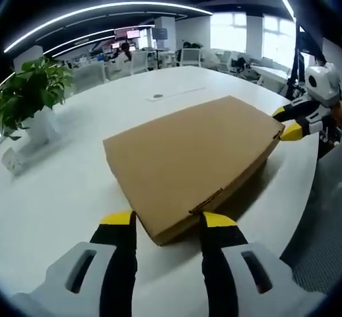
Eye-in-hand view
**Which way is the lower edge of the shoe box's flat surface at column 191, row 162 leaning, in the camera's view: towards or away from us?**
towards

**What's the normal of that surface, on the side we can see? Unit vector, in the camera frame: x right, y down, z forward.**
[-0.05, -0.69, -0.72]

